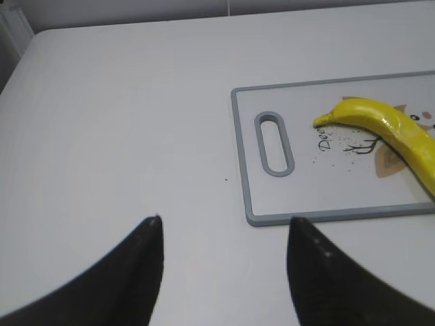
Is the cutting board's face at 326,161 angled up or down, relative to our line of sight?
Up
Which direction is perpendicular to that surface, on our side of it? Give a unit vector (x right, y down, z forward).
x=-0.08, y=-0.61, z=-0.79
